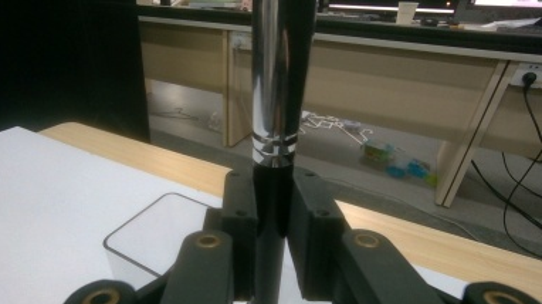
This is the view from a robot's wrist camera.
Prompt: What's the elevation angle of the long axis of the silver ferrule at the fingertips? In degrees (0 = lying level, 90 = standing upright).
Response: 85 deg

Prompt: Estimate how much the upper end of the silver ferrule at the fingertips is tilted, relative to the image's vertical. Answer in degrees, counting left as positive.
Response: -3

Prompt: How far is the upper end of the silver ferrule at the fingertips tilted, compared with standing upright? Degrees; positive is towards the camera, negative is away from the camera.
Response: 4

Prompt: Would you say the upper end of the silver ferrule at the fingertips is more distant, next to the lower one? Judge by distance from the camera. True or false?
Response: False

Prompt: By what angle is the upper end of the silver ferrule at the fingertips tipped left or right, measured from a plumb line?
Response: Left by 4 deg

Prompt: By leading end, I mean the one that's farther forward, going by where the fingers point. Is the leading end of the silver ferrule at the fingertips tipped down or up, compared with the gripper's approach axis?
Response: Down

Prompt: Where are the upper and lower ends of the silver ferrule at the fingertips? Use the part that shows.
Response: (283, 0) and (273, 166)

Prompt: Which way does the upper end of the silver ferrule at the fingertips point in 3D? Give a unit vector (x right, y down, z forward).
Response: (0.04, -0.85, -0.52)

